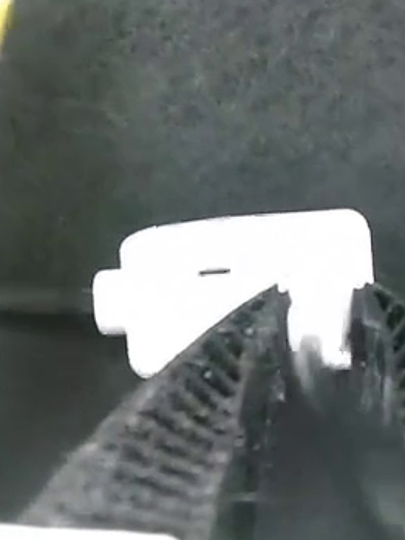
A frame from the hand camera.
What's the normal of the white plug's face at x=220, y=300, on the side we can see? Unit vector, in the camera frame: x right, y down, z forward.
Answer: [-0.23, -0.02, -0.97]
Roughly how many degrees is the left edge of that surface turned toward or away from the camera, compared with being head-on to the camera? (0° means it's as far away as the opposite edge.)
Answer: Away by 12 degrees.
